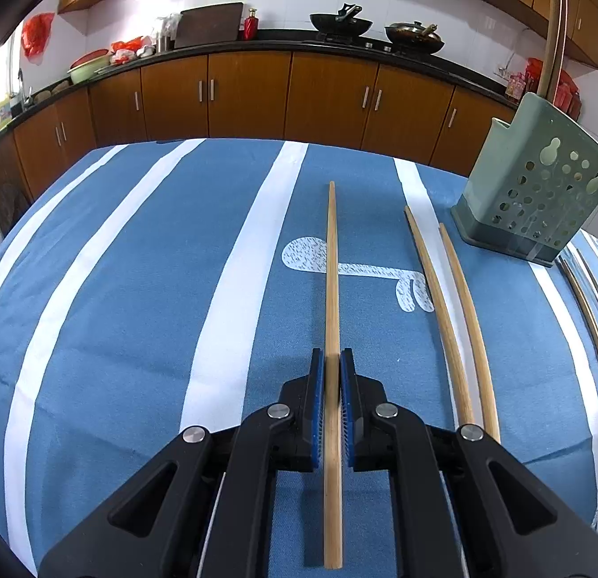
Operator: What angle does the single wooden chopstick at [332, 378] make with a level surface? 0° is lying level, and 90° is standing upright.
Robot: 0 degrees
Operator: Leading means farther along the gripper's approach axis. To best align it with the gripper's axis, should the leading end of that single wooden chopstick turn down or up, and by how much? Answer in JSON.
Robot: {"turn": "down", "degrees": 35}
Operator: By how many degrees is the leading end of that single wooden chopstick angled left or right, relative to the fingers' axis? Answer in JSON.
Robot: {"direction": "none", "degrees": 0}
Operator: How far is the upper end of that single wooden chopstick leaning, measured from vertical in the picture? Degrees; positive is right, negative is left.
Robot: 0
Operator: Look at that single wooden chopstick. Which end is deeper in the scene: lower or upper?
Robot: upper
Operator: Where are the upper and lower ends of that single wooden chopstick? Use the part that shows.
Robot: [332, 181] and [332, 569]
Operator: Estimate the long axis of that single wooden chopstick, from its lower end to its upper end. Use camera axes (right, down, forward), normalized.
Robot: [0.08, -0.77, 0.64]
